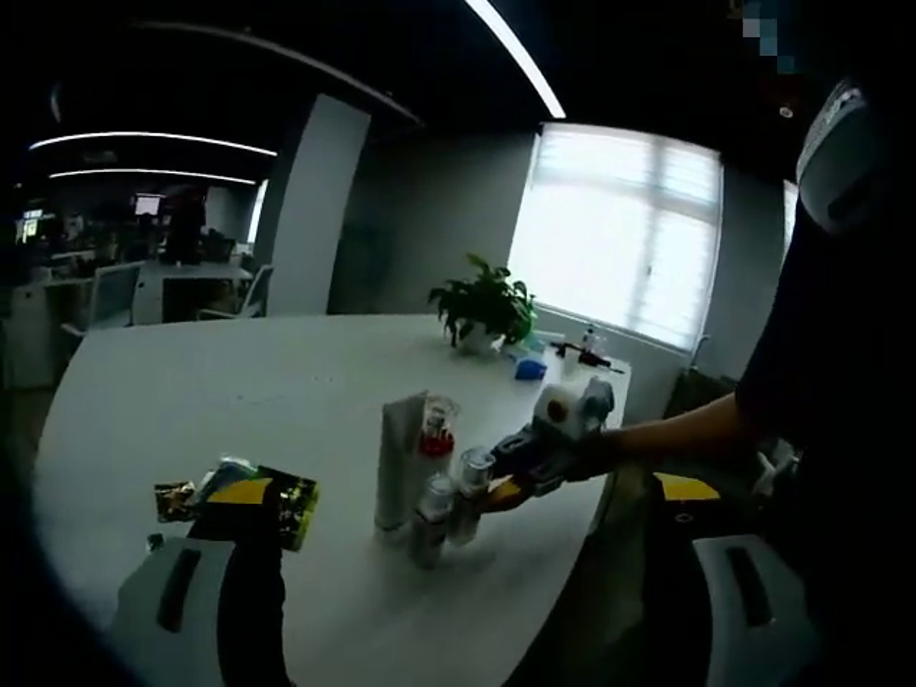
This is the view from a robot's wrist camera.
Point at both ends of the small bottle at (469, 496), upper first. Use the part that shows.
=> (480, 446) and (458, 545)
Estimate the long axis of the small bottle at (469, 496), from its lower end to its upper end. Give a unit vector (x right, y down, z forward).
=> (0.15, -0.97, -0.17)
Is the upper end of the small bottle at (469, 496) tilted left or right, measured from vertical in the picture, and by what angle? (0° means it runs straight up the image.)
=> Right by 12°.
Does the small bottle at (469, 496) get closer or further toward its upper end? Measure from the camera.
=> Closer.
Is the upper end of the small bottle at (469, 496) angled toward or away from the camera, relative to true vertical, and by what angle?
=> Away from the camera by 3°.
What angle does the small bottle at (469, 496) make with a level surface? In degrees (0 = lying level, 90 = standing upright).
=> 84°.
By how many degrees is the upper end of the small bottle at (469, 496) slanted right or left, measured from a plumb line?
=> Left by 4°.
